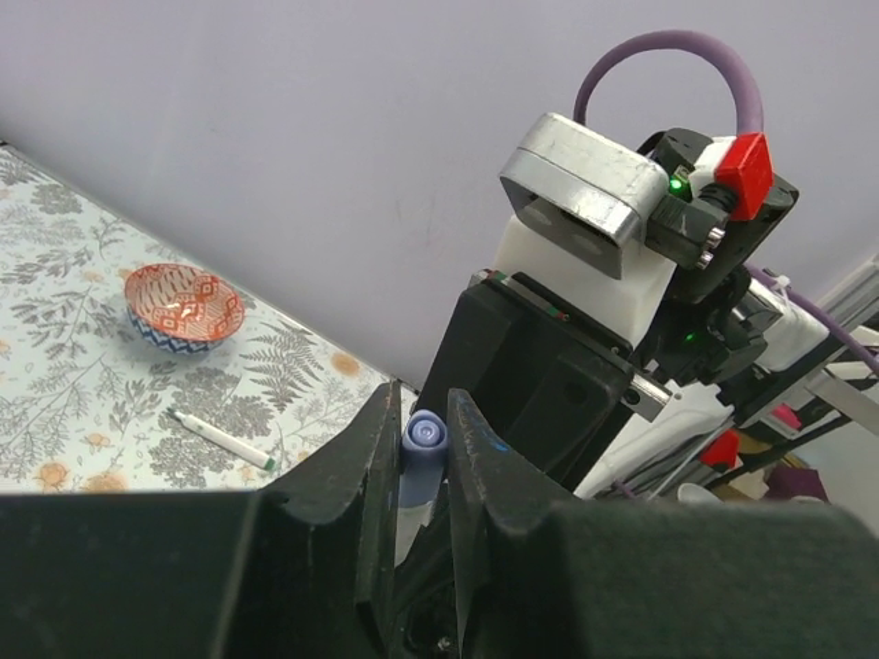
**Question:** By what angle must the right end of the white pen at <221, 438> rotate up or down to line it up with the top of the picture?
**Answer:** Turn it 27 deg up

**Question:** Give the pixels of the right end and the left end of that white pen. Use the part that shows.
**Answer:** <273, 465> and <166, 410>

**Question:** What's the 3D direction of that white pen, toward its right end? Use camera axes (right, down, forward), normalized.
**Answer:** [0.84, 0.51, 0.20]

